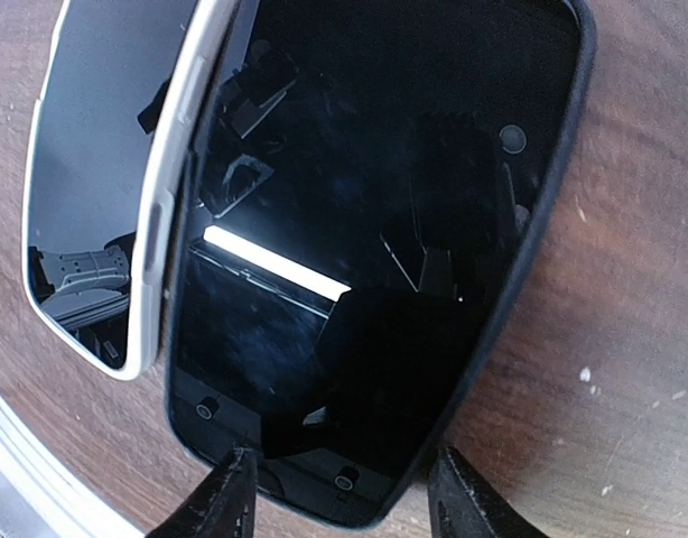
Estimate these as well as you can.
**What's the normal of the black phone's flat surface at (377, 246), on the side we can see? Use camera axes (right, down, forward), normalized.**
(-0.29, 0.20, -0.93)

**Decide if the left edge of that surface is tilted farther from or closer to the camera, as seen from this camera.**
Farther from the camera

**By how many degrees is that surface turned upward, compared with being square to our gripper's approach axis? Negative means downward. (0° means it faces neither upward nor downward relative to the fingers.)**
12

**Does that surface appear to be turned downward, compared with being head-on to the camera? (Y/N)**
Y

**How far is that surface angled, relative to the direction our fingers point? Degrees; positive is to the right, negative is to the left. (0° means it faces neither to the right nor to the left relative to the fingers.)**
-18

